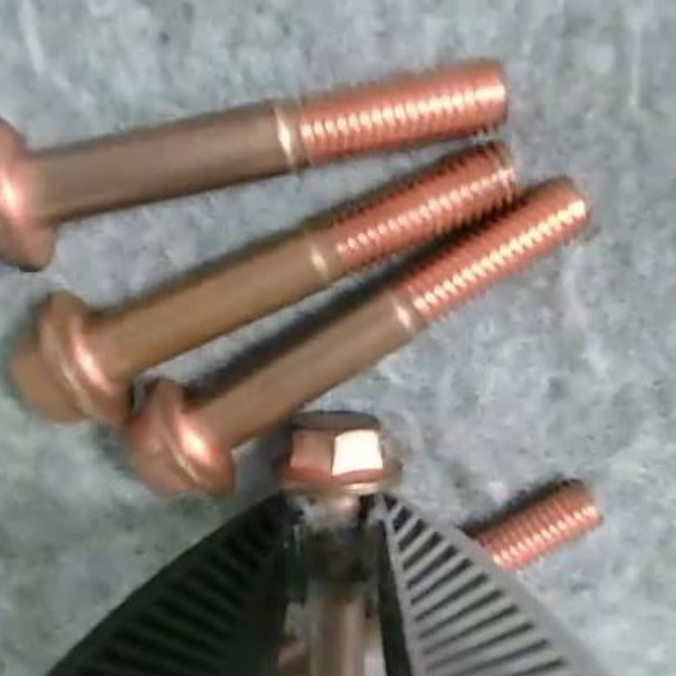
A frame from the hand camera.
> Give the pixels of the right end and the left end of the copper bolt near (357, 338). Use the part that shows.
(581, 194) and (140, 477)
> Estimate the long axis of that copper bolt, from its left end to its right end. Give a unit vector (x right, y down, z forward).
x=0.83, y=-0.54, z=-0.16
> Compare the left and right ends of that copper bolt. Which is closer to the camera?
Right.
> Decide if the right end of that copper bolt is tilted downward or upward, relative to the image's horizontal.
Up.
